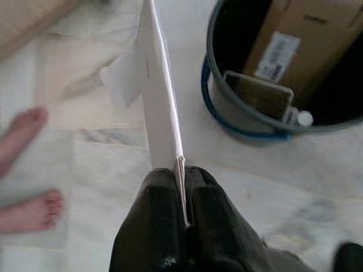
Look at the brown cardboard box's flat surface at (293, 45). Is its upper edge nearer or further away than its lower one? nearer
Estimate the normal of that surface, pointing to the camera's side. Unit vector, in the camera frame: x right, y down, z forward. x=-0.24, y=0.69, z=-0.68
